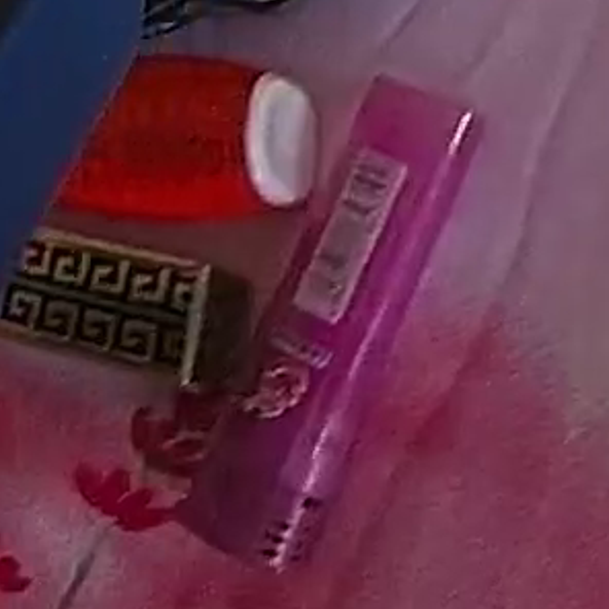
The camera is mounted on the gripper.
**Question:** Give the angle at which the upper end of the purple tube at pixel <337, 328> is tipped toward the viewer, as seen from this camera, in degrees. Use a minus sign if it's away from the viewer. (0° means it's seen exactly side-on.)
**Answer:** 5

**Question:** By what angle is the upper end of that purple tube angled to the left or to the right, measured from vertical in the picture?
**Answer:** 22° to the right.

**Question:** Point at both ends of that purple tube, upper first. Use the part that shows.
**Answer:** <432, 93> and <243, 559>

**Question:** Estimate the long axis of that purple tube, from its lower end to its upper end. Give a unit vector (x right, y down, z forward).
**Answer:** [0.38, -0.92, -0.08]

